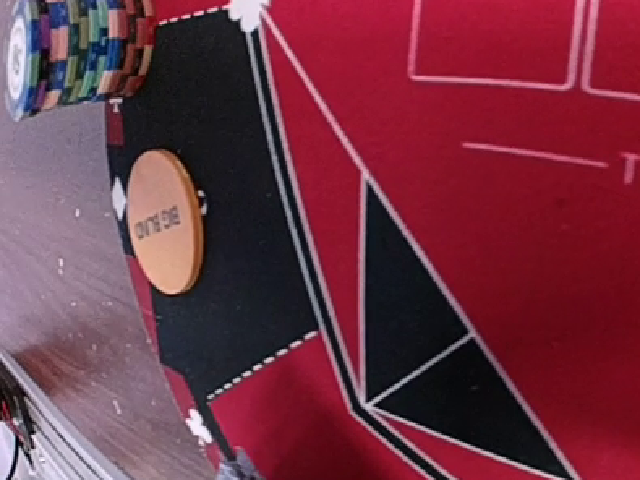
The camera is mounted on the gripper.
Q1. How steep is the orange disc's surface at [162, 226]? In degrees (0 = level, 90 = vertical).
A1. 0 degrees

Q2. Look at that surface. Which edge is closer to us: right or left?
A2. the right edge

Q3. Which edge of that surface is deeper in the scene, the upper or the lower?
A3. the lower edge

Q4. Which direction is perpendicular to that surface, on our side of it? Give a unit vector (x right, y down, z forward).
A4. [-0.70, 0.19, -0.68]

